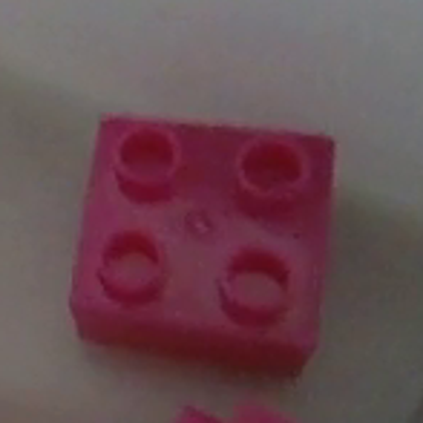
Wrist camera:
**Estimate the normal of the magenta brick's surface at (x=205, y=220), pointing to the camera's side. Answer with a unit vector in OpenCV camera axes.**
(-0.03, -0.27, -0.96)

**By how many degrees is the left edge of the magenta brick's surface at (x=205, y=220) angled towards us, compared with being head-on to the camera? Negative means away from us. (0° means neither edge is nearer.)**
-2

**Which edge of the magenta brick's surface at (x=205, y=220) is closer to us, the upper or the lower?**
Lower.

